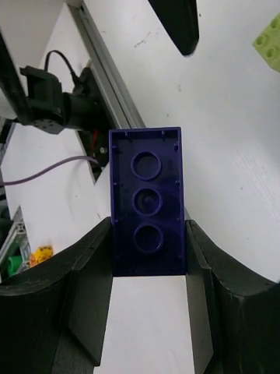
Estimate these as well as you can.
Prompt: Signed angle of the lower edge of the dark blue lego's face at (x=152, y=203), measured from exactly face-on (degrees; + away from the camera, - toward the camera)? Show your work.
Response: Normal (right, down, forward): [-0.12, -0.10, -0.99]
Result: -3

